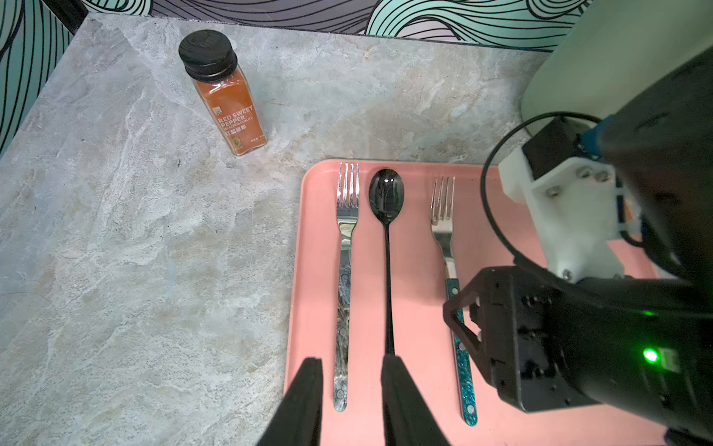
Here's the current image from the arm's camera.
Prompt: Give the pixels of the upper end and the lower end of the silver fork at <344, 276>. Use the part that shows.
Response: <349, 162> and <339, 411>

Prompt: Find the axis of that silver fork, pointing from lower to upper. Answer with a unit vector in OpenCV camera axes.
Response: x=0.02, y=-0.91, z=0.40

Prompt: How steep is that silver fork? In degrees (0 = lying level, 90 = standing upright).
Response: 1 deg.

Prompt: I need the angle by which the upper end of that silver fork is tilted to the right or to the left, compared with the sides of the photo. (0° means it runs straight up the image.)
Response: Right by 2 deg.

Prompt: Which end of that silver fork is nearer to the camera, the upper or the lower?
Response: Lower.

